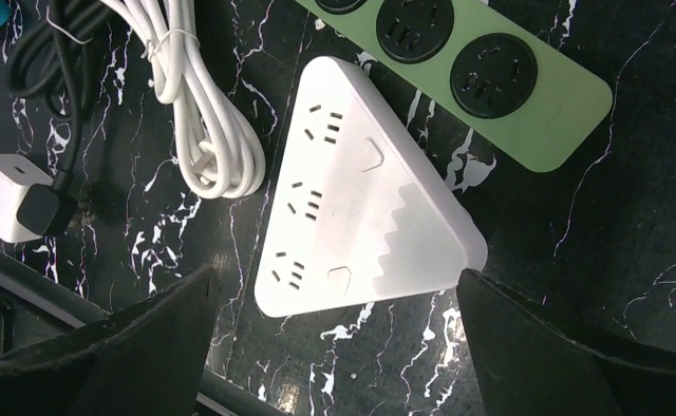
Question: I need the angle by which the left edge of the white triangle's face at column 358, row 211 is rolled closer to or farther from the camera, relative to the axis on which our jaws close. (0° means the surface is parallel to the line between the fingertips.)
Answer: 32 degrees farther.

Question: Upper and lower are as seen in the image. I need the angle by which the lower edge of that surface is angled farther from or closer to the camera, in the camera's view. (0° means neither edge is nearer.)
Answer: 5 degrees farther.

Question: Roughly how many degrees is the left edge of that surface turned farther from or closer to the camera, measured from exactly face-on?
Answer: 30 degrees farther.

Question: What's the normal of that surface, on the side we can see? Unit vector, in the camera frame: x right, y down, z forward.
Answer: x=-0.54, y=0.07, z=-0.84

